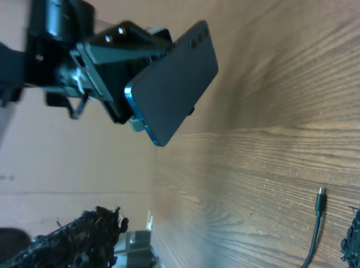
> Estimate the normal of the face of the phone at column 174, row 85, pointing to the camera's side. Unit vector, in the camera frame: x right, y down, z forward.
[0.81, 0.10, -0.58]
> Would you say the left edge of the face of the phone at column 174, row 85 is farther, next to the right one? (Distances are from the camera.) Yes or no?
No
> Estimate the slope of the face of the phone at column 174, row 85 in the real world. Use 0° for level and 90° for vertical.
54 deg
